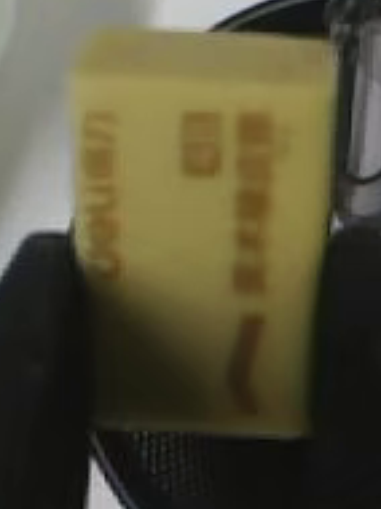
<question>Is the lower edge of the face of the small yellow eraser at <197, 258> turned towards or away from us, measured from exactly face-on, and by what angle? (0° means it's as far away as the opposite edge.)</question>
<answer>away from us by 38°</answer>
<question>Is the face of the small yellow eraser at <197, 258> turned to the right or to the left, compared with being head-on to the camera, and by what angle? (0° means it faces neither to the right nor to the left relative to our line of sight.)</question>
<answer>to the left by 3°</answer>
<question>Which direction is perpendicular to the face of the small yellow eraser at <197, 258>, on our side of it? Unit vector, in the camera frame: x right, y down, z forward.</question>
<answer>[-0.05, 0.61, -0.79]</answer>
